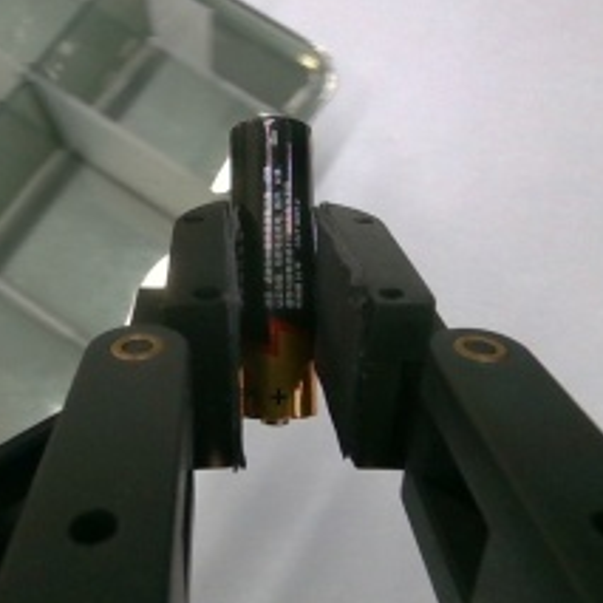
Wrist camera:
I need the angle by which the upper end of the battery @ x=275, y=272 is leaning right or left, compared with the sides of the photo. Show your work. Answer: Ends: upper x=268, y=116; lower x=281, y=423
Result: 2 deg left
